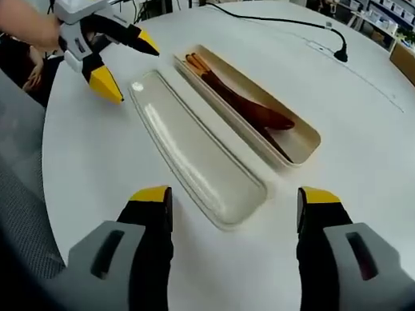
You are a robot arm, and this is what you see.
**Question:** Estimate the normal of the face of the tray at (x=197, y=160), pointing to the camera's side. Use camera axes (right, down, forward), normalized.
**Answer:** (-0.06, -0.46, -0.89)

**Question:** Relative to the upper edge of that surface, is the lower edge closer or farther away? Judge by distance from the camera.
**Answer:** closer

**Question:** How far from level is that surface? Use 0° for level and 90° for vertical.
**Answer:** 0 deg

